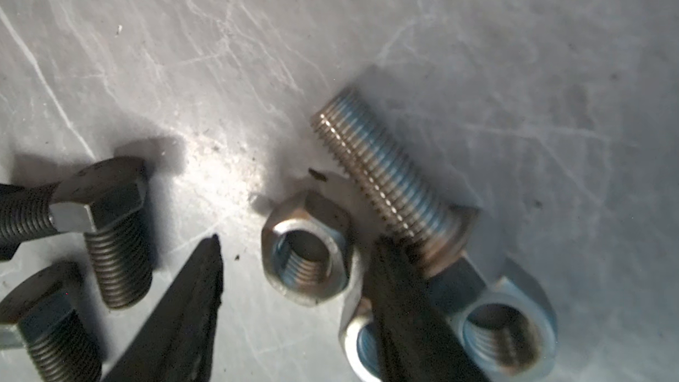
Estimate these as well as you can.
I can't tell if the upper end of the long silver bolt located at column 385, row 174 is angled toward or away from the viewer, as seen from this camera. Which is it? toward the viewer
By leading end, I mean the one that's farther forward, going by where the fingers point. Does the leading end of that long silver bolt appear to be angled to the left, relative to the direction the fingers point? yep
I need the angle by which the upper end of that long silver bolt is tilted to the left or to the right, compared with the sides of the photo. to the left by 37 degrees
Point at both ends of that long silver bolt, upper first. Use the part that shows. column 330, row 101 and column 451, row 261
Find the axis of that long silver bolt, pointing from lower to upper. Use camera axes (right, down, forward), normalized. (-0.62, -0.77, -0.12)
